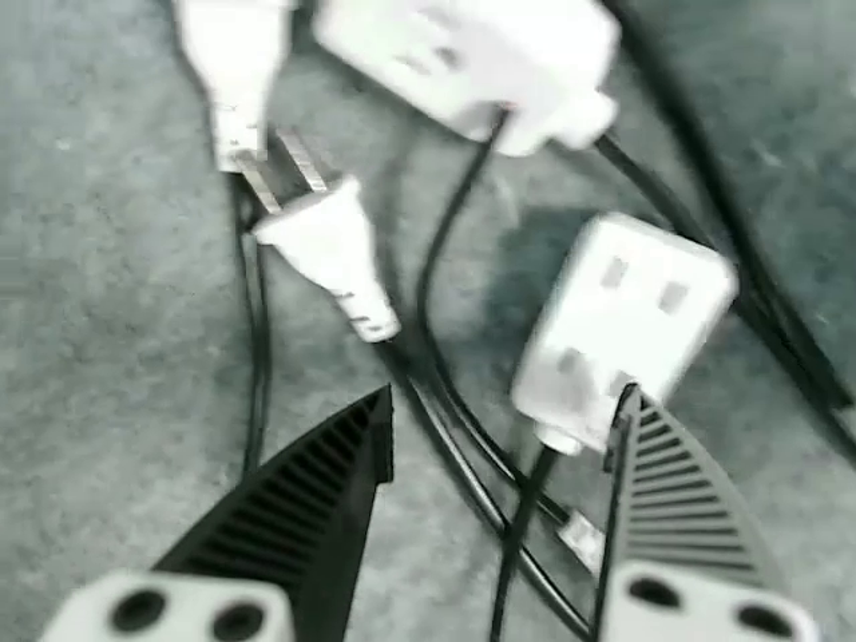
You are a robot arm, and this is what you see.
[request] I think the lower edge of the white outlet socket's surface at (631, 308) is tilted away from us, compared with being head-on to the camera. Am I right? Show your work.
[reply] Normal (right, down, forward): (-0.32, 0.35, -0.88)
Result: yes
